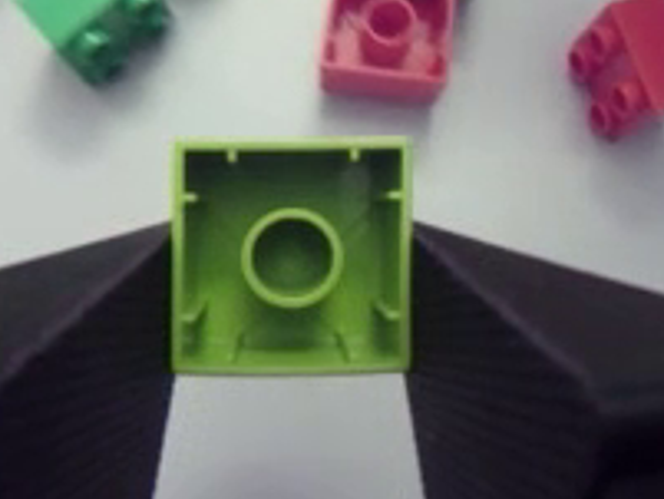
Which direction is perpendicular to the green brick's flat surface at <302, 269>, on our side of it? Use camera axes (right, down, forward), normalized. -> [0.06, 0.04, -1.00]
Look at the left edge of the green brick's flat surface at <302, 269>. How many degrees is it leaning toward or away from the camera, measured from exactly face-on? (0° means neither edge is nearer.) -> 1° toward.
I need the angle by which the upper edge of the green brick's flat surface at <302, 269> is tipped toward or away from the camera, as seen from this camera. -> 4° toward.
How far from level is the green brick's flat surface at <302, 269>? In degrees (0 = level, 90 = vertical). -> 8°.
